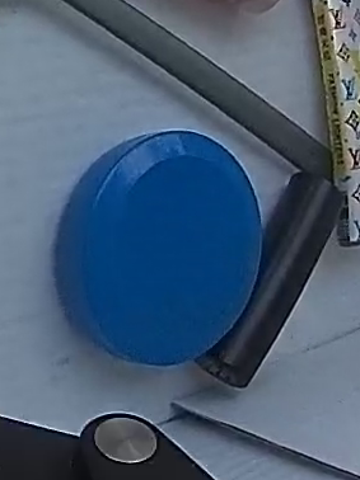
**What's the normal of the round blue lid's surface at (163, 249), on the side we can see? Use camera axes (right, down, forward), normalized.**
[0.58, 0.08, -0.81]

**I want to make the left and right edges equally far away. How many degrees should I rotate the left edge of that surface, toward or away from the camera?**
turn it 34° away from the camera

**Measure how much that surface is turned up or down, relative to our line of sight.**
6° down

